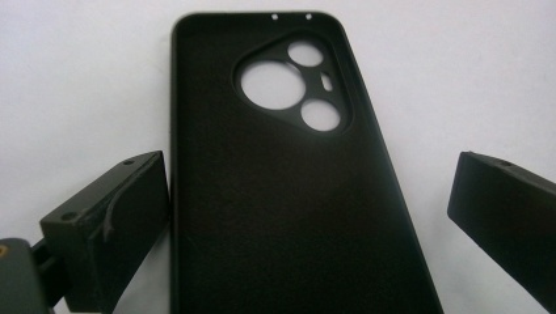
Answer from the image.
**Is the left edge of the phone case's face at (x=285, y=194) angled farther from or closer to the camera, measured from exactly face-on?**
Closer to the camera.

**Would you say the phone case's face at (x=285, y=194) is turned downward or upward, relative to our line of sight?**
Upward.

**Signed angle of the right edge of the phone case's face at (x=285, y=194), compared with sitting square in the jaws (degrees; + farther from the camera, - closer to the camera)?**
7

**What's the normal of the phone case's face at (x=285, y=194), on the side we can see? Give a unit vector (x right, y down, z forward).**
[0.12, -0.44, -0.89]

